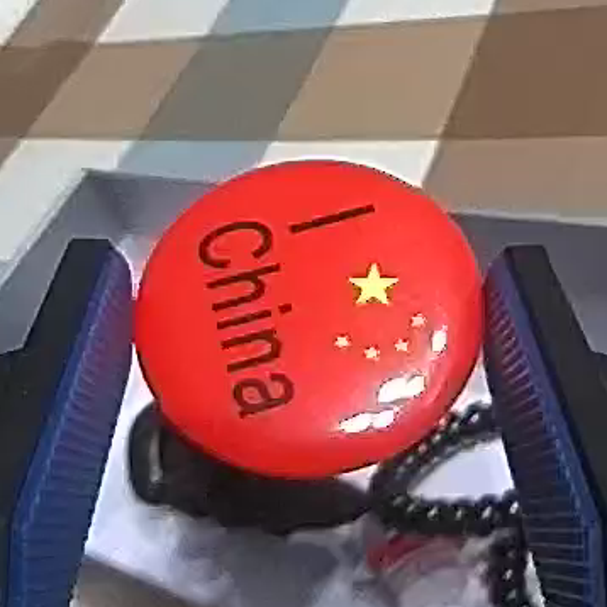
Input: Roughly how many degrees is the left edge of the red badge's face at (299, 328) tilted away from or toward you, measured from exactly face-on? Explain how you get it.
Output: Normal (right, down, forward): [-0.07, -0.36, -0.93]
Result: 5 degrees away
